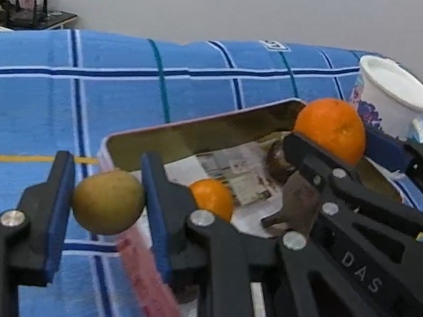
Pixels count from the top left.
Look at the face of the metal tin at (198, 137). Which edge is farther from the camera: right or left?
Right
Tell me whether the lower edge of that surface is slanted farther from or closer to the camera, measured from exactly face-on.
Farther
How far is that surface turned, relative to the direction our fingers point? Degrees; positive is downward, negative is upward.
20
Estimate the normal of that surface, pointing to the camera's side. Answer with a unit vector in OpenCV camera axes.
x=0.51, y=0.72, z=-0.48
